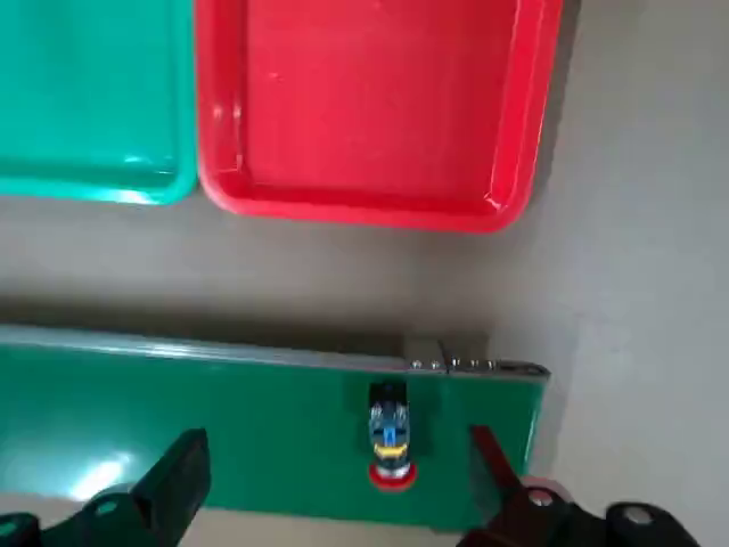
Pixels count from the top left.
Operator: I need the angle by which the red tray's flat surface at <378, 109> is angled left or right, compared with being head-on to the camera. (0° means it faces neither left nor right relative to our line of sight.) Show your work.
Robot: Normal (right, down, forward): [-0.06, 0.27, -0.96]
Result: left by 2 degrees
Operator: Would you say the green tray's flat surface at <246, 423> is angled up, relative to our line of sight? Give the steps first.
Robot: Normal (right, down, forward): [-0.04, 0.26, -0.96]
Result: no
